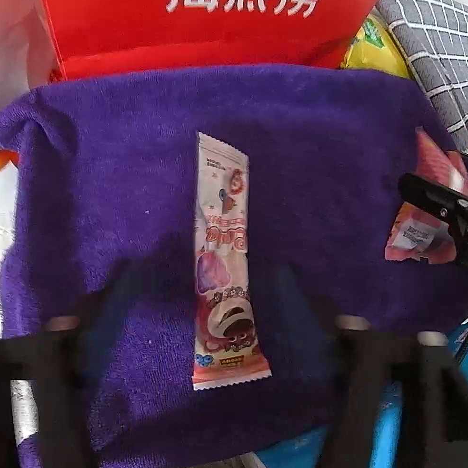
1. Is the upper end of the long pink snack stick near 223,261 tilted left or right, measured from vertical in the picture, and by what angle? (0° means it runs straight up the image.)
Left by 2 deg
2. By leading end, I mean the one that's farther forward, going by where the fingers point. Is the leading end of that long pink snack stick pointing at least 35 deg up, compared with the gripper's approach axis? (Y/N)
Y
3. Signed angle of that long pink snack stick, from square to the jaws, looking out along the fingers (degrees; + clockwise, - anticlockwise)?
-2
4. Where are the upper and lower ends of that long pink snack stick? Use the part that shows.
217,132 and 227,389
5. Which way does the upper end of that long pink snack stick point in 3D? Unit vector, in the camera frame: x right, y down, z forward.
x=-0.05, y=-0.98, z=0.17
